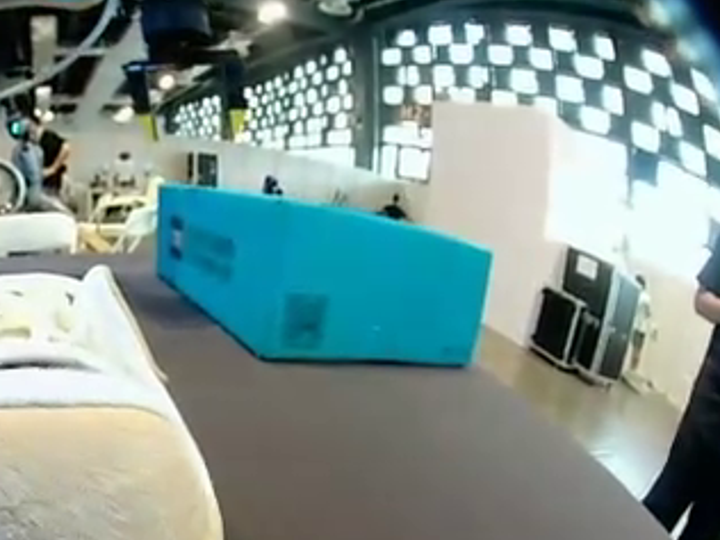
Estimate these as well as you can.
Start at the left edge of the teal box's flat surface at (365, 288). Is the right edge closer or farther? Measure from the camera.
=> Farther
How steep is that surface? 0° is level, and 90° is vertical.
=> 89°
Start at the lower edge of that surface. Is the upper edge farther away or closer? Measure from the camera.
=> Closer
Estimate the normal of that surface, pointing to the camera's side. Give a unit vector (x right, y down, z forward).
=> [0.61, 0.23, -0.76]
